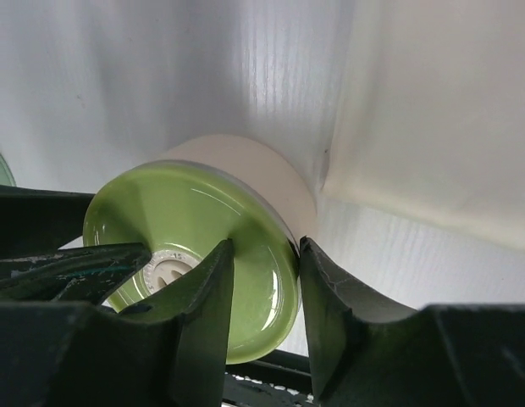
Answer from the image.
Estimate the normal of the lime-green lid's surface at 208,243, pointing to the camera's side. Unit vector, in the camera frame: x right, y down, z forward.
(-0.35, 0.38, -0.86)

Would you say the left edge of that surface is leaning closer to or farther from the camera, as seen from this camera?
Farther from the camera.

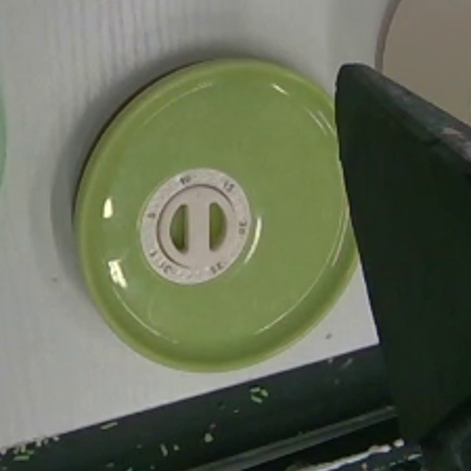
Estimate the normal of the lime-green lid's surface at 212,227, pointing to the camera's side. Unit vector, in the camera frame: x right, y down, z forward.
(0.43, 0.36, -0.83)

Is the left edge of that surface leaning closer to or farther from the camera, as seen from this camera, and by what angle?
Closer to the camera by 25°.

